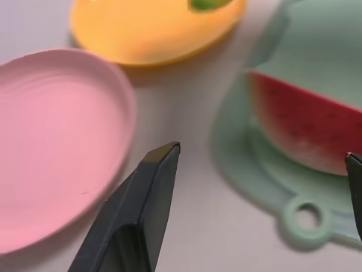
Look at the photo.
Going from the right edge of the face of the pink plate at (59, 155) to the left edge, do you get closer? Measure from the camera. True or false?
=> False.
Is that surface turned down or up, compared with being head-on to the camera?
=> Up.
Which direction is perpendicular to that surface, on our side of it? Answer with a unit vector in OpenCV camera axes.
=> x=-0.28, y=-0.49, z=-0.83
